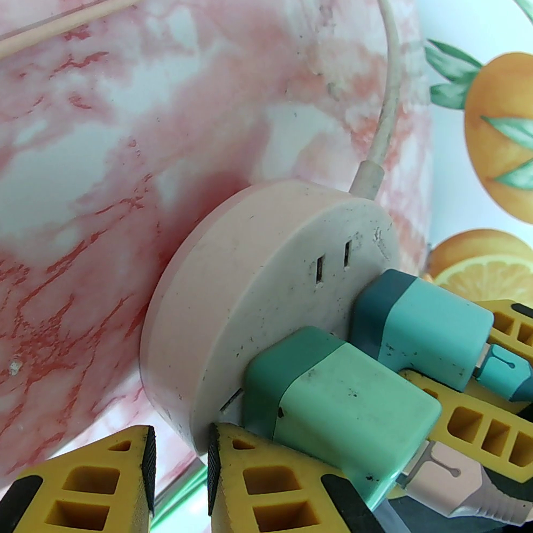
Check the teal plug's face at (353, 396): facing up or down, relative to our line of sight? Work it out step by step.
Normal (right, down, forward): x=0.00, y=-0.81, z=-0.59
Result: Up.
